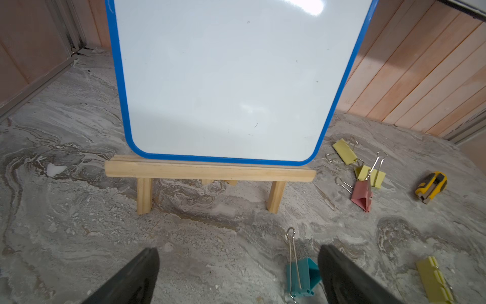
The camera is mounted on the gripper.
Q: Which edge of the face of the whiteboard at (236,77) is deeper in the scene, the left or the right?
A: Right
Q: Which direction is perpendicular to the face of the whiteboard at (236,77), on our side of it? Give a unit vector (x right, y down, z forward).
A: x=0.19, y=0.46, z=-0.87
